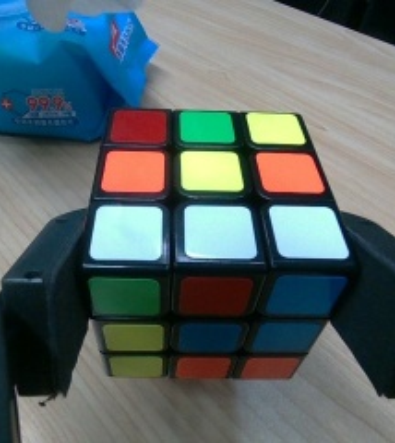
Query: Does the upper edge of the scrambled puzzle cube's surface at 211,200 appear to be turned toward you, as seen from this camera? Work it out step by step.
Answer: Normal (right, down, forward): [0.10, -0.61, -0.79]
Result: No.
